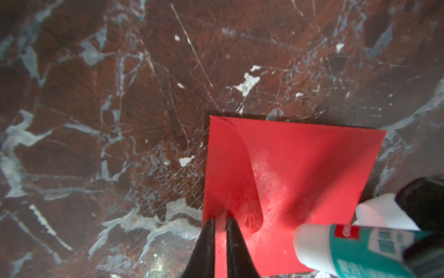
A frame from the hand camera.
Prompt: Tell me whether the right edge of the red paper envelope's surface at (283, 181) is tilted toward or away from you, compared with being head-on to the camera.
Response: away

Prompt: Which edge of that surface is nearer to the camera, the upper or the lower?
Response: upper

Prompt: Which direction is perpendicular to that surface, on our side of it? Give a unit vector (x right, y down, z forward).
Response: [0.17, 0.27, -0.95]

